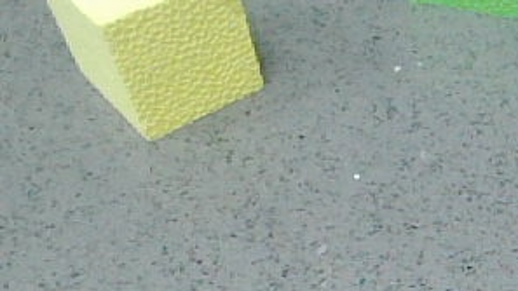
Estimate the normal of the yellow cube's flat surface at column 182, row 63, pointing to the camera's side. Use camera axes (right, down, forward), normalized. x=0.51, y=0.52, z=-0.68
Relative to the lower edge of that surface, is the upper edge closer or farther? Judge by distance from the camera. closer
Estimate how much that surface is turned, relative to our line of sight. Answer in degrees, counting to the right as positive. 31
